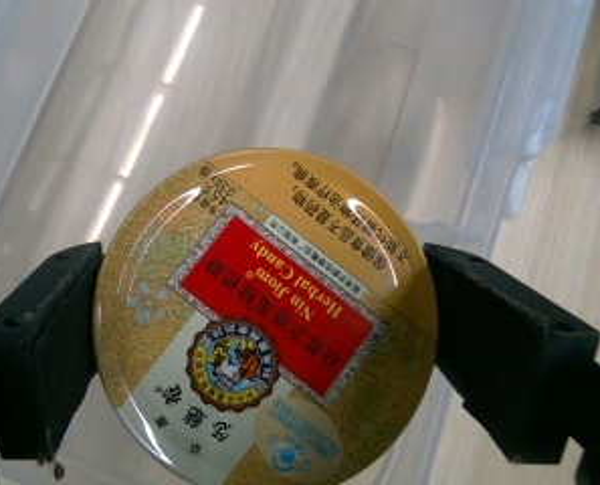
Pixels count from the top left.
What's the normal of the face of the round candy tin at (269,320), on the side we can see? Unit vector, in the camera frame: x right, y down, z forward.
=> [0.21, -0.07, -0.98]
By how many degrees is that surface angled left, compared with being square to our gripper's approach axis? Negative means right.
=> -2
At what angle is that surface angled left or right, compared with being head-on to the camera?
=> 8 deg right
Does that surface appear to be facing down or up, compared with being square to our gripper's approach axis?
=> up
